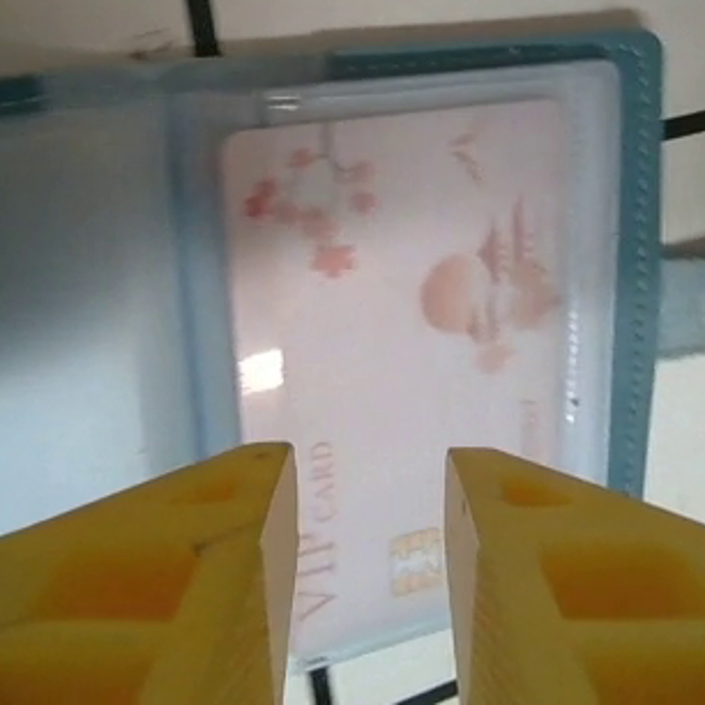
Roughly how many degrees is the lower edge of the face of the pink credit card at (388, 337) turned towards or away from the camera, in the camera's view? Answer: 25° away from the camera
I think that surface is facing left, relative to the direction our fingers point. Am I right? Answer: no
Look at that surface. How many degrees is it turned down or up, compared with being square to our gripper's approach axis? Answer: 13° up
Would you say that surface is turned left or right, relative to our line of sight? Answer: right
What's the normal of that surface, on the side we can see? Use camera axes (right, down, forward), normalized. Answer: x=0.35, y=0.40, z=-0.85
